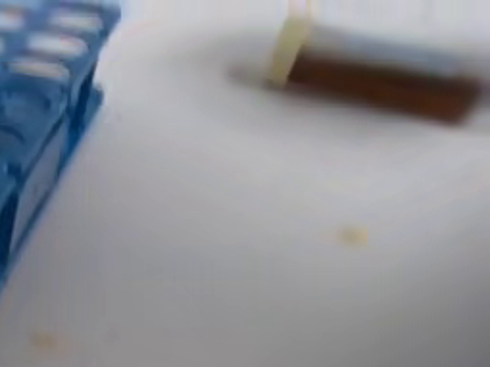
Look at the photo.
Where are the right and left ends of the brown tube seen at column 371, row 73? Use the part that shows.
column 480, row 98 and column 272, row 50
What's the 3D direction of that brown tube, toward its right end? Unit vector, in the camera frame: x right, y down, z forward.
x=0.94, y=0.34, z=0.10
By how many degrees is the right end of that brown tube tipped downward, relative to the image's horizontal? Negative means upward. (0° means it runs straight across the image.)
13
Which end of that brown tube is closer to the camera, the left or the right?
the left end
